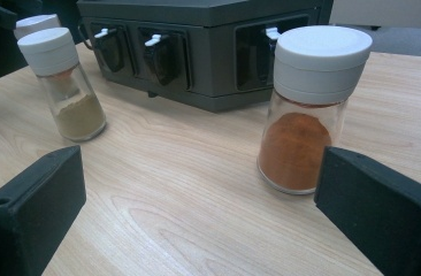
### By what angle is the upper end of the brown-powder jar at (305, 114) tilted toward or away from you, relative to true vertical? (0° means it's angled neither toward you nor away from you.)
1° away.

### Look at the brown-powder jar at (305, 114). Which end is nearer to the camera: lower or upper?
Upper.

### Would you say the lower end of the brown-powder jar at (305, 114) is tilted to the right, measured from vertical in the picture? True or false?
False.

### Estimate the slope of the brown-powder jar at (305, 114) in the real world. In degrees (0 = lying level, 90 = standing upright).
86°.

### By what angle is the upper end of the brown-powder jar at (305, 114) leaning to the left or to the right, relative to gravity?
4° right.

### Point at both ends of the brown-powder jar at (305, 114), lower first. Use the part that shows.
(281, 191) and (332, 26)

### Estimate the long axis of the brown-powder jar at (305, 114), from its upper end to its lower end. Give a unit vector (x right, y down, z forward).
x=-0.02, y=0.77, z=0.63

